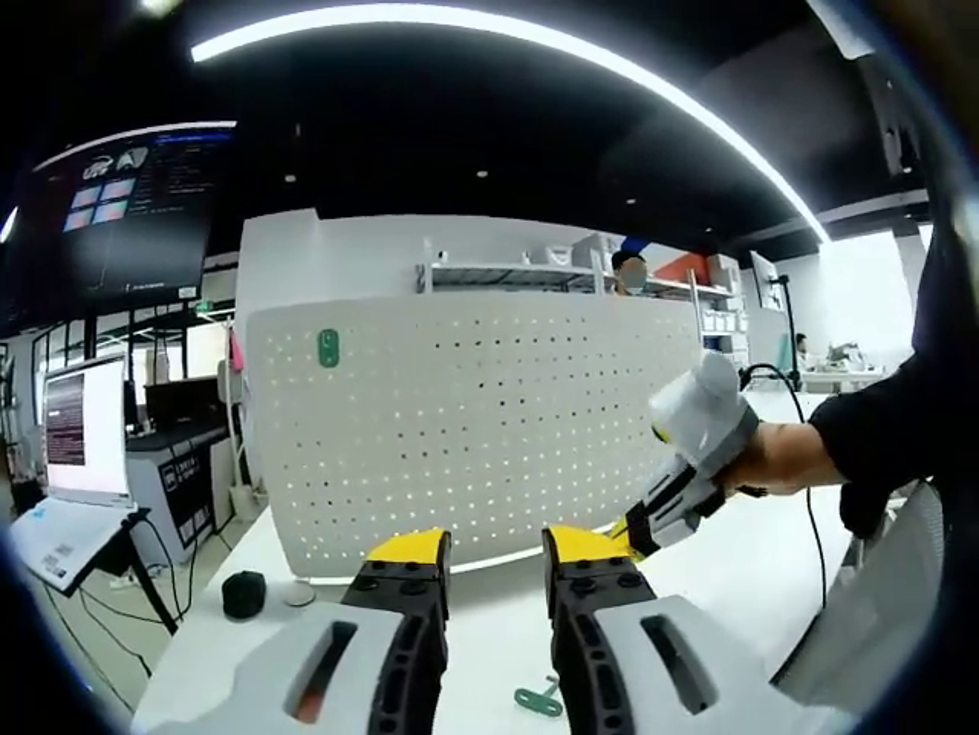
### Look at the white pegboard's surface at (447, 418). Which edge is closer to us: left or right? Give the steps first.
Normal (right, down, forward): x=0.28, y=-0.01, z=-0.96
Result: The left edge.

